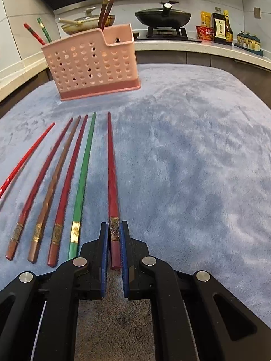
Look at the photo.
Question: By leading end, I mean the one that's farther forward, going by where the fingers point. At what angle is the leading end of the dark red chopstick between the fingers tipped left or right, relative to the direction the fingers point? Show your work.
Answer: Ends: upper (109, 112); lower (116, 269)
Axis, lower to upper (right, down, forward): [-0.12, -0.70, 0.70]
Fingers: [-0.12, -0.23, 0.97]
Result: left by 3°

